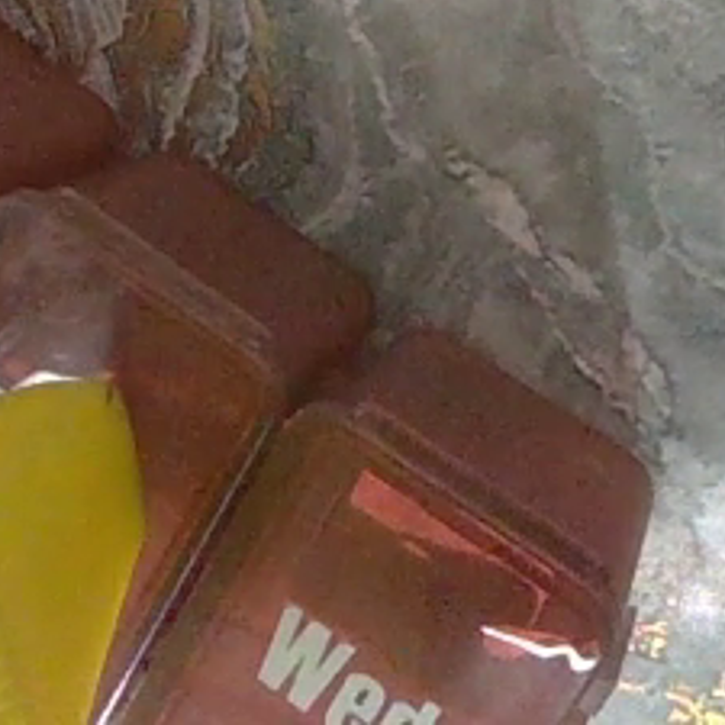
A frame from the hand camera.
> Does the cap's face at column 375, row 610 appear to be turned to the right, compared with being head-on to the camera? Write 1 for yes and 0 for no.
0
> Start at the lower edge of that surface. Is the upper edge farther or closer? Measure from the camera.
Closer.
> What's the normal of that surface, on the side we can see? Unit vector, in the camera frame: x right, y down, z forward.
(-0.37, 0.37, -0.85)
